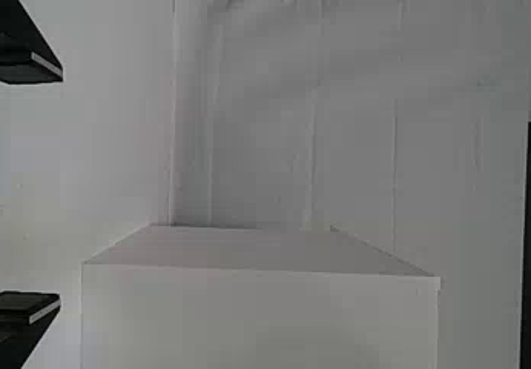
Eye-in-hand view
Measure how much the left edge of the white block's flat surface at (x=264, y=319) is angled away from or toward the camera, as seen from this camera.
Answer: Toward by 6 degrees
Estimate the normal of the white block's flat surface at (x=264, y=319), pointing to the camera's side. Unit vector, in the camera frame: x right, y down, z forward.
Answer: [0.11, 0.01, -0.99]
